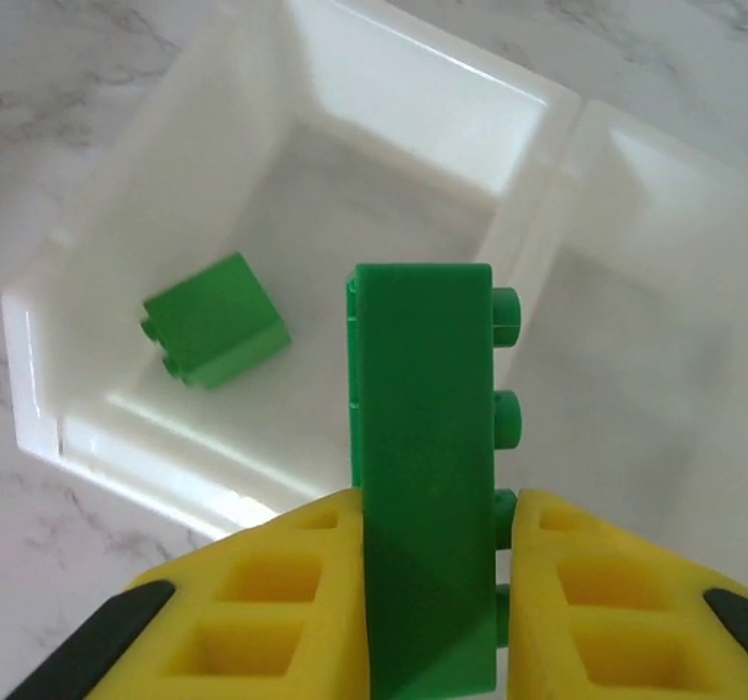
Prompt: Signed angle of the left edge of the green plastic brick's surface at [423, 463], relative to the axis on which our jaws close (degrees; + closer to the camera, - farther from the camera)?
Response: 4

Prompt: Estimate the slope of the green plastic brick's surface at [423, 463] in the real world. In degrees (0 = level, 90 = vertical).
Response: 16°

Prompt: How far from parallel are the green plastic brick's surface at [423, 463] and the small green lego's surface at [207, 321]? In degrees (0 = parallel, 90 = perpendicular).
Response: 15°

